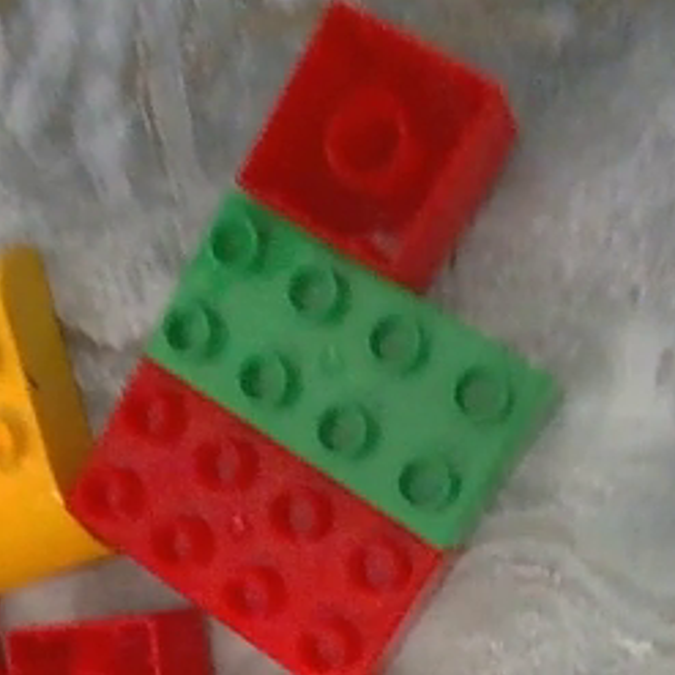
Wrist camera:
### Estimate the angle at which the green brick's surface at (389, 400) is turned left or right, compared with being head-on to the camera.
Left by 13 deg.

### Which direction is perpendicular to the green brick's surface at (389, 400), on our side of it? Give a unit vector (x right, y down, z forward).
[-0.28, -0.13, -0.95]

